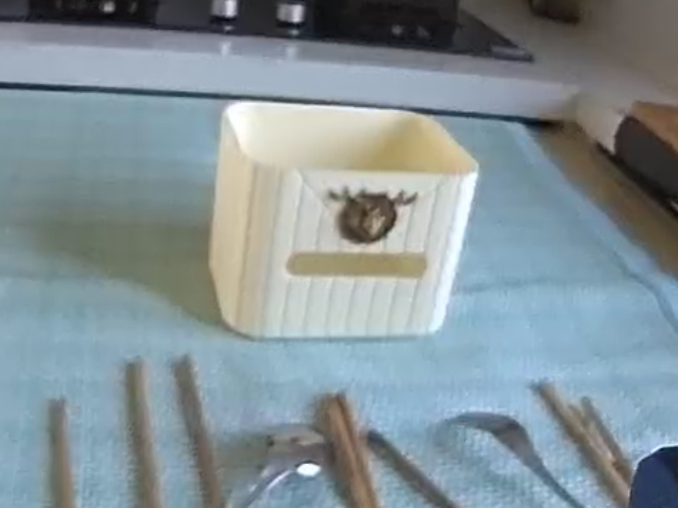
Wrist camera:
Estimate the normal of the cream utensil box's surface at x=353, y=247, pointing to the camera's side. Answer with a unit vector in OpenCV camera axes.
[0.23, 0.48, -0.84]

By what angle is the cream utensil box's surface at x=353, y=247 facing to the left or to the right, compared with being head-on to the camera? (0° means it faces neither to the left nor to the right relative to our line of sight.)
16° to the right.

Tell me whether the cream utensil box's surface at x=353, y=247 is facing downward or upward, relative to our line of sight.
Downward.

